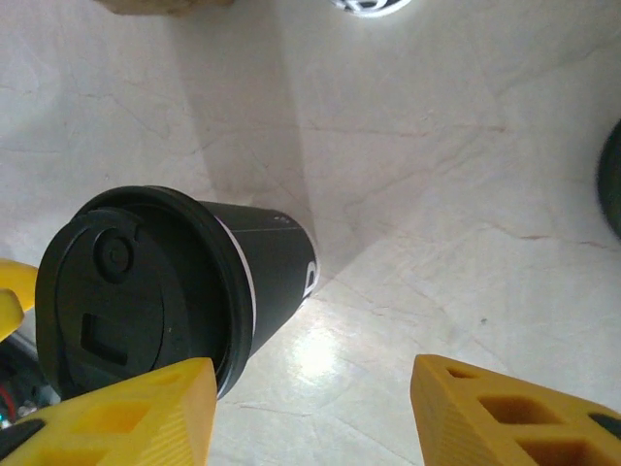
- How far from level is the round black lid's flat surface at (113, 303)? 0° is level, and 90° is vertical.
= 2 degrees
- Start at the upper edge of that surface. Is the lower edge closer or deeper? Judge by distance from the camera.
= Deeper
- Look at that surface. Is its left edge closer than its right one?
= No
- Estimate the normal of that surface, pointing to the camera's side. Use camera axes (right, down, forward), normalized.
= [-0.35, 0.07, -0.93]
